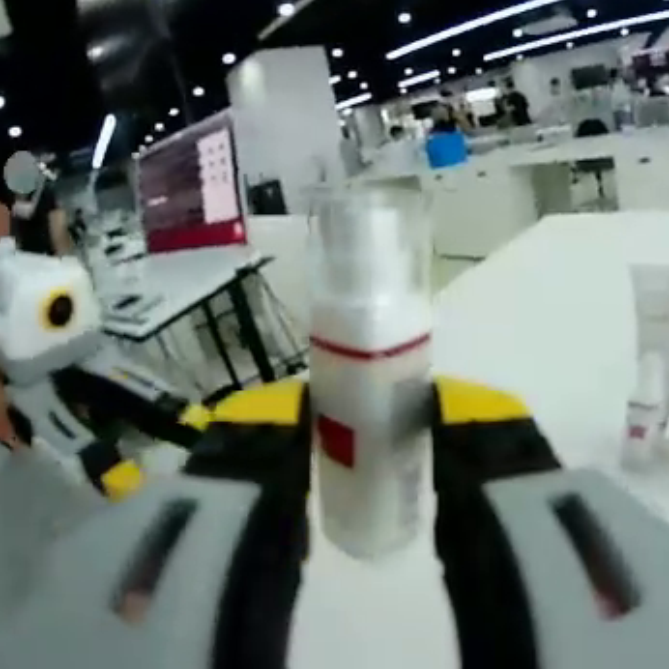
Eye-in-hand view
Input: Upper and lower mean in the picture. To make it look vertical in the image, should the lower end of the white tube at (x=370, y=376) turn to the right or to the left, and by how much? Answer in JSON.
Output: {"turn": "left", "degrees": 1}
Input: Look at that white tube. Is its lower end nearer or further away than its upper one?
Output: further away
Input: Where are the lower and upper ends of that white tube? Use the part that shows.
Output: (x=375, y=557) and (x=366, y=190)
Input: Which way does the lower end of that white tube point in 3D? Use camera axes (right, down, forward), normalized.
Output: x=0.03, y=0.96, z=0.27
